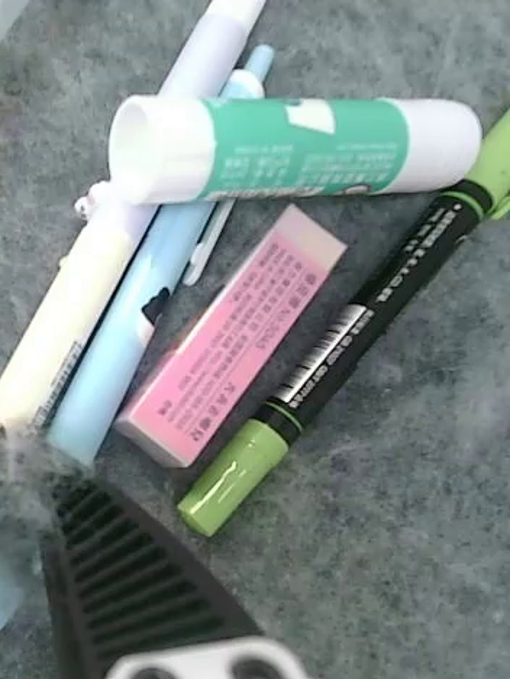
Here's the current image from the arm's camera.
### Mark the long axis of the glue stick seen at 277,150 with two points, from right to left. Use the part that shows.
479,147 and 103,154

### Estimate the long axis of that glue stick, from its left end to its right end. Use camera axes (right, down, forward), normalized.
x=0.82, y=-0.10, z=0.57

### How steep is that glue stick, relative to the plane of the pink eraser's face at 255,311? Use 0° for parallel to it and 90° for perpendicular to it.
12°.

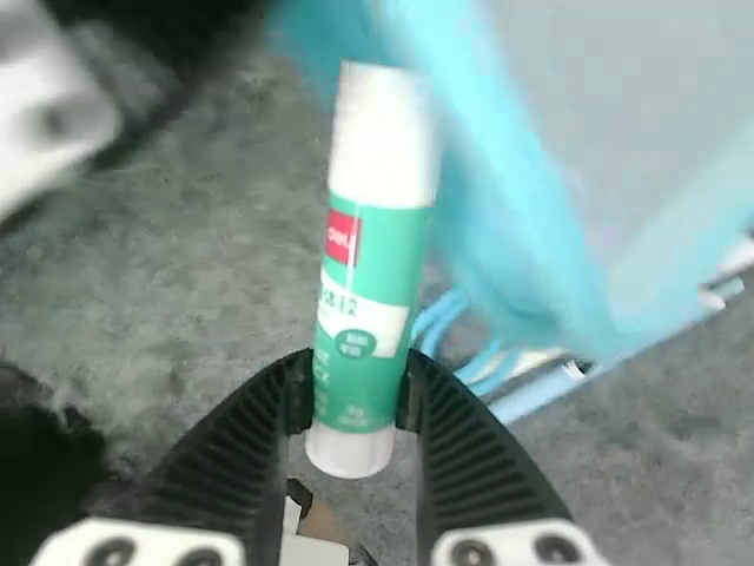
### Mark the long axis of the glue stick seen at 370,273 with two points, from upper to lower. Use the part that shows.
394,64 and 346,478

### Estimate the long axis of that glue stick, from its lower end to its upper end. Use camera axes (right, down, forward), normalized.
x=0.12, y=-0.96, z=-0.25

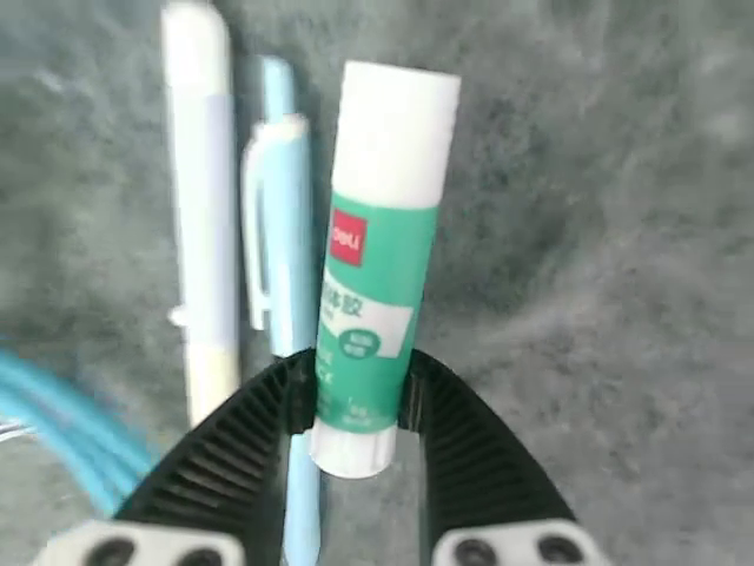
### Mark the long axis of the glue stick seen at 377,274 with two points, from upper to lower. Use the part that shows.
405,68 and 349,478

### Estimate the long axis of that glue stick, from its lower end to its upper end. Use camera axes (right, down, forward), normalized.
x=0.12, y=-0.89, z=-0.44

